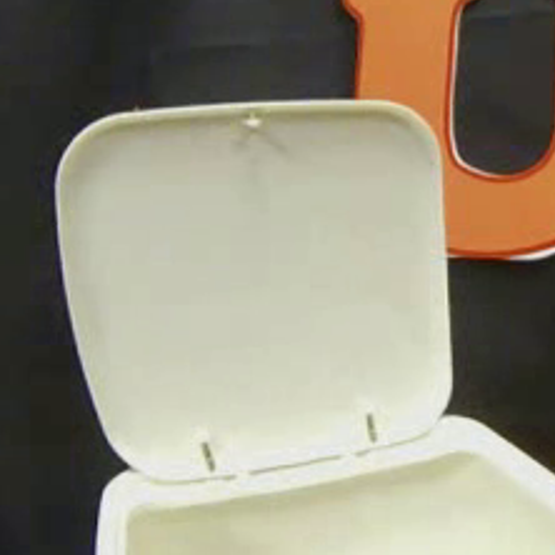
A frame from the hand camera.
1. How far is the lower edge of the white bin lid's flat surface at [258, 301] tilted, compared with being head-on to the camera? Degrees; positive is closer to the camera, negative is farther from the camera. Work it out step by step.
Normal (right, down, forward): x=0.18, y=0.18, z=-0.97
Result: -12
